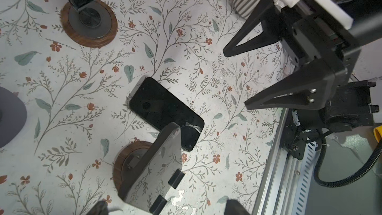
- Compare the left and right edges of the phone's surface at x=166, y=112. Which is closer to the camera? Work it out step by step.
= Normal (right, down, forward): [0.47, -0.20, -0.86]
Result: The left edge.
